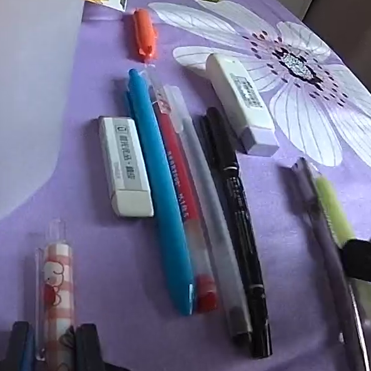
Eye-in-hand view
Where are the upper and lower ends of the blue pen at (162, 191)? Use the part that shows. (130, 69) and (186, 315)
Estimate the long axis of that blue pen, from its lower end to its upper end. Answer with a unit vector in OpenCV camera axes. [-0.22, -0.80, 0.56]
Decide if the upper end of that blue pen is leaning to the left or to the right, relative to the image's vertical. To the left
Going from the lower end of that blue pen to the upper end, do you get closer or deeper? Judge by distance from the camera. Deeper
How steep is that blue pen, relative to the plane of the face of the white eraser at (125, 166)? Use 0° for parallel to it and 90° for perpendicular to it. 1 degree
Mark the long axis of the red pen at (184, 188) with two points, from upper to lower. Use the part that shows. (149, 67) and (209, 311)
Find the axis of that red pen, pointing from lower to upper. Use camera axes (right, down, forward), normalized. [-0.20, -0.82, 0.54]
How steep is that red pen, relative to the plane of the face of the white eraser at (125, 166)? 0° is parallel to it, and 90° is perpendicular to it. 1 degree
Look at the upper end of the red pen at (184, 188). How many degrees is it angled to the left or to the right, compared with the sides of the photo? To the left by 14 degrees
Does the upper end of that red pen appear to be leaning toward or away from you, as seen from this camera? Away from me
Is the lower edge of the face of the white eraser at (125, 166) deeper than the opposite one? No
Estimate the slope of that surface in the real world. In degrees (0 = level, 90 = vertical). 2 degrees
